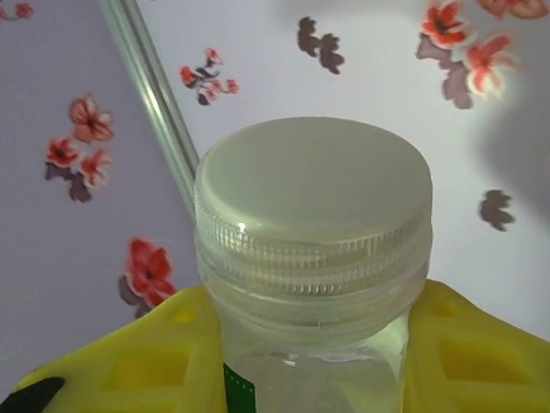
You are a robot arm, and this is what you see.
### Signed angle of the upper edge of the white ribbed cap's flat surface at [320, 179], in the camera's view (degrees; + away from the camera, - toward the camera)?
57

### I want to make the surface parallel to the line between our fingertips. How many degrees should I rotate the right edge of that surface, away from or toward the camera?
turn it toward the camera by 1 deg

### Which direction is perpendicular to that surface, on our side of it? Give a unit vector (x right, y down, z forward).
x=-0.04, y=-0.81, z=-0.58

